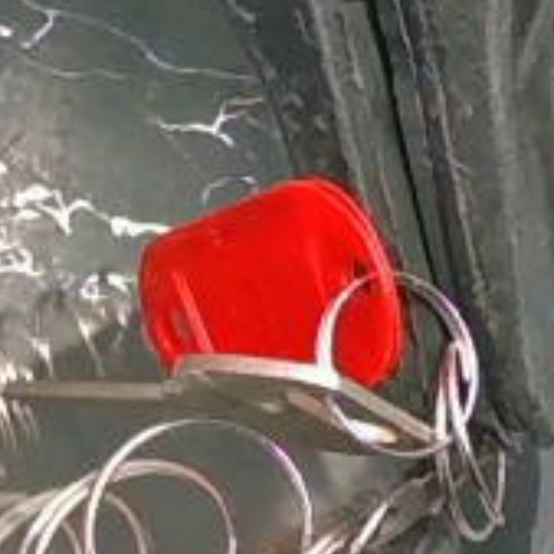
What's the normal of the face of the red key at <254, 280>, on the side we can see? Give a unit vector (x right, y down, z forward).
x=-0.58, y=0.04, z=-0.81
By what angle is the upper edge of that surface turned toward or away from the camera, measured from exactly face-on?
Toward by 3 degrees.
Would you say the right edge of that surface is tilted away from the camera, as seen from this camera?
No.
